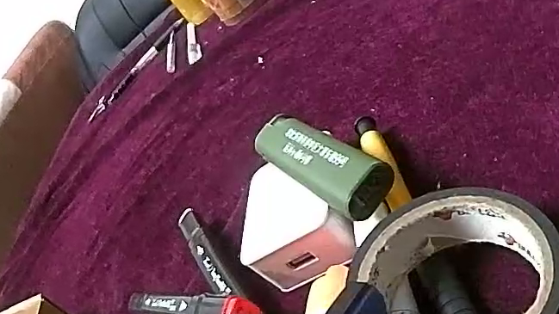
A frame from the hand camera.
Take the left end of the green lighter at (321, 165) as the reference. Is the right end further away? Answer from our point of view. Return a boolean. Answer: false
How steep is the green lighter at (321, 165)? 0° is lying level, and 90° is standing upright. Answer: 2 deg
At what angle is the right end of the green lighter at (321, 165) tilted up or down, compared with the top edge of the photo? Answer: 32 deg down
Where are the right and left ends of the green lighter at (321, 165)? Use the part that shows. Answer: (382, 202) and (262, 126)
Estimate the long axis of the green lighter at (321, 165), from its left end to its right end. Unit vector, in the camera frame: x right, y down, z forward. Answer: x=0.41, y=0.27, z=-0.87
